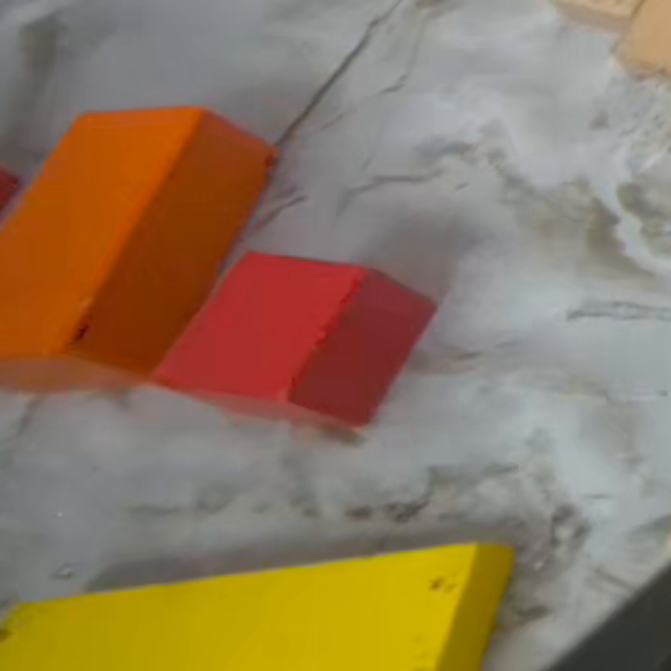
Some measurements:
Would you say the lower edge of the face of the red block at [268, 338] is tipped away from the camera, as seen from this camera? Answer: no
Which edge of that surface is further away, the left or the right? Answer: left
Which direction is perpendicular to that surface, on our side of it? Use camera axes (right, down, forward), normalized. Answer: [-0.54, -0.32, -0.78]
